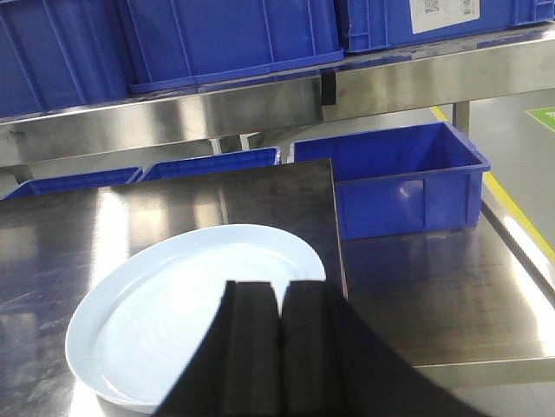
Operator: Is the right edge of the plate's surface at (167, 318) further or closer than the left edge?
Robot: closer
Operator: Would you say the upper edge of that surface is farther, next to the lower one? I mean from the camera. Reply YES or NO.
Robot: YES
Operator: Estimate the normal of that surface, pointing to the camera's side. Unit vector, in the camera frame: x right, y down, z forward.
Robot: [-0.15, -0.85, -0.50]
